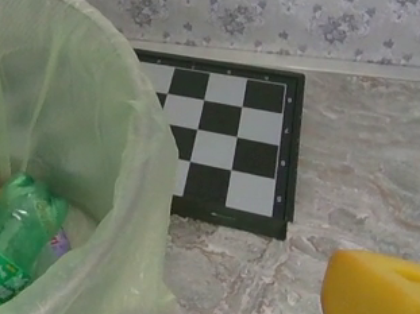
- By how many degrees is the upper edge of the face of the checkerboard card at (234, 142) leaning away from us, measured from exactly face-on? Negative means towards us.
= 34
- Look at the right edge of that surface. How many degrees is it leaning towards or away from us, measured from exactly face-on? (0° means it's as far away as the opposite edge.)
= away by 8°
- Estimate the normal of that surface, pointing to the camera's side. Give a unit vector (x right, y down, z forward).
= x=0.08, y=-0.53, z=-0.84
